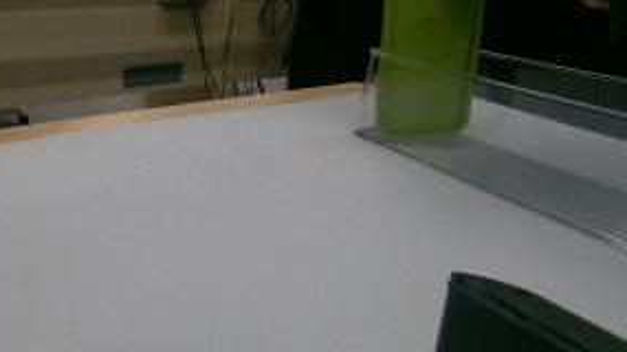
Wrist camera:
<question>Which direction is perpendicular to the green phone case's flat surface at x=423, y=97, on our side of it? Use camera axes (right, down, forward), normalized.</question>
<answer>x=-0.67, y=0.18, z=-0.72</answer>
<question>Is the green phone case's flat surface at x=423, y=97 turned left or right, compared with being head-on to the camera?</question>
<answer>Left.</answer>
